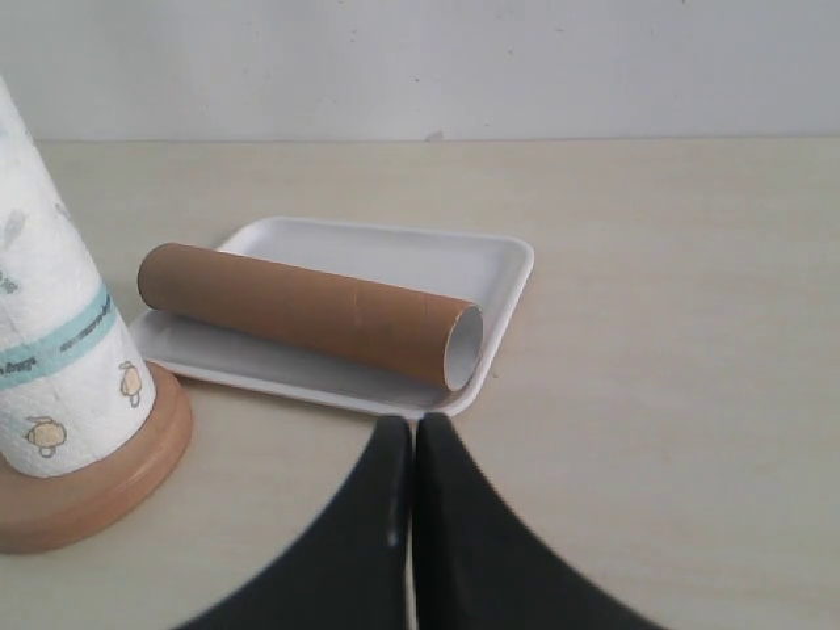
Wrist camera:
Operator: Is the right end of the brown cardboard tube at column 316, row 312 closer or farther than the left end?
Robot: Closer
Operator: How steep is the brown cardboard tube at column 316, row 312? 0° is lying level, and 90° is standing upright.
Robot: 0°
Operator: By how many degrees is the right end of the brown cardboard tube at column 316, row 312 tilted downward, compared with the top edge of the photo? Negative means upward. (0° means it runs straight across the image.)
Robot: 14
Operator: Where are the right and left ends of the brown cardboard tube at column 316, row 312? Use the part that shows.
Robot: column 479, row 352 and column 139, row 268
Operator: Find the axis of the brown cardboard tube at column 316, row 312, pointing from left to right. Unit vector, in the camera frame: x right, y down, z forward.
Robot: [0.87, 0.20, -0.45]
